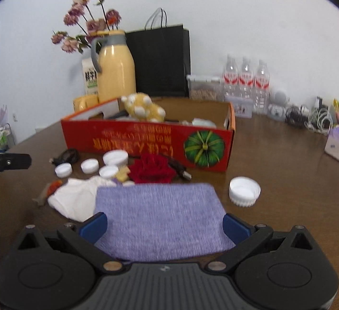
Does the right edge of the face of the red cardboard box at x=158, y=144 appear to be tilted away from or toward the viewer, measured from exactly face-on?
Toward.
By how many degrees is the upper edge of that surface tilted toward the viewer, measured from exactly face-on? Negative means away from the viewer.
28
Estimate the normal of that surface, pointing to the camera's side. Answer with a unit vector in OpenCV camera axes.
x=-0.30, y=0.49, z=-0.82
